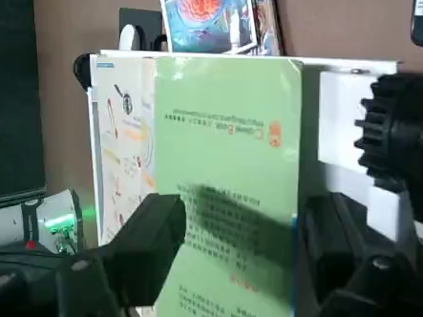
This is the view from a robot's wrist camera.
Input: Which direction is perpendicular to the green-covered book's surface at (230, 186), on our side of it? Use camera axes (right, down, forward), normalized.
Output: x=-0.70, y=0.18, z=-0.69
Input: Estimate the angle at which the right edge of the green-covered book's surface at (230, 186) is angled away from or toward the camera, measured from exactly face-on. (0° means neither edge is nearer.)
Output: toward the camera by 43 degrees
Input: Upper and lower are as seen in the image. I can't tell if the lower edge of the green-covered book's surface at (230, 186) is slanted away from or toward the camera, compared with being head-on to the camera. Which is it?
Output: away from the camera
